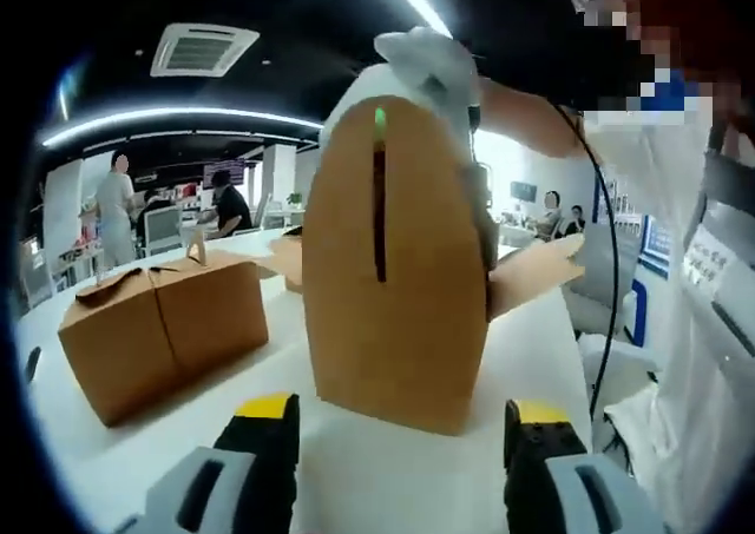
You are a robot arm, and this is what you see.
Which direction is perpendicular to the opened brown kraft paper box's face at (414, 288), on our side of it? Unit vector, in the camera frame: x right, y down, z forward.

[-0.37, 0.24, -0.90]

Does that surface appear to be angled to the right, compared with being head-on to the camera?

No.

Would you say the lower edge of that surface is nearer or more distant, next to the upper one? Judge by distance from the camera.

More distant.

